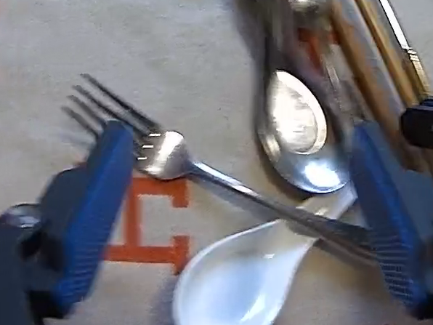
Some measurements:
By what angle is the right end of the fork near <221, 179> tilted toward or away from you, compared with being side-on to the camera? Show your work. Ends: right <378, 253>; left <71, 91>
Axis, left to right (right, down, forward): [0.88, 0.48, 0.05]
Result: away from me by 5°
